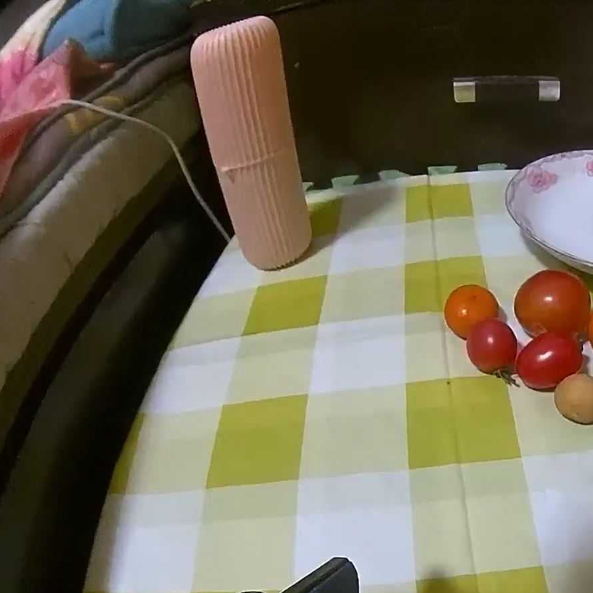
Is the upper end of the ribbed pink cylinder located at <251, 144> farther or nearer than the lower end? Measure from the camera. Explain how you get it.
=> Ends: upper <227, 24>; lower <284, 265>
Axis, lower to upper (right, down, forward): x=-0.27, y=-0.76, z=-0.59
Result: Nearer
